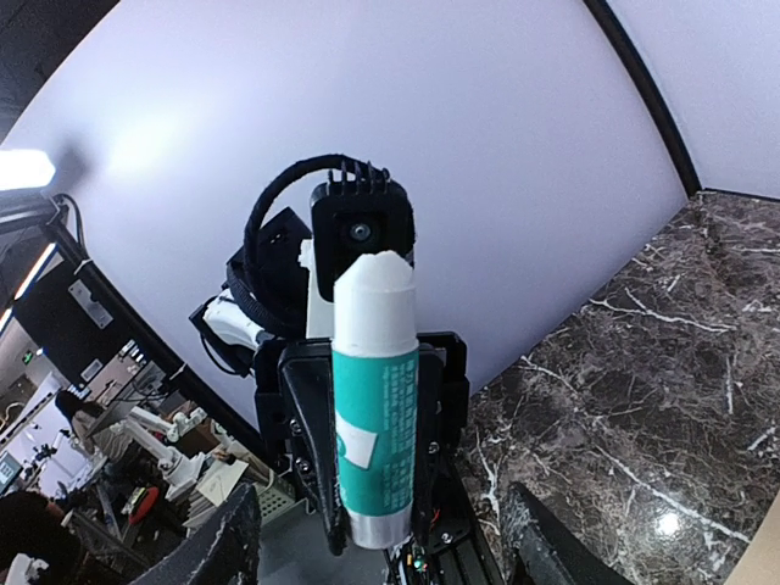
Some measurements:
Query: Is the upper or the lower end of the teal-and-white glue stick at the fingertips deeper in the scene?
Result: Lower
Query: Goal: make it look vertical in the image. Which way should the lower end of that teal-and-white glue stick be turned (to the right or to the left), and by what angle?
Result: Turn it left by 2°
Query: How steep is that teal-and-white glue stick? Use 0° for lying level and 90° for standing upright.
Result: 52°
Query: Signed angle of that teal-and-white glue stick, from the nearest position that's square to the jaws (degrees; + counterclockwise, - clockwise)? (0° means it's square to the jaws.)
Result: 1
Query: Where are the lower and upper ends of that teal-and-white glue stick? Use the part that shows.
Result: 381,548 and 372,252
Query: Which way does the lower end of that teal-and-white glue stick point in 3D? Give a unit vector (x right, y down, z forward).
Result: [0.02, 0.98, 0.20]
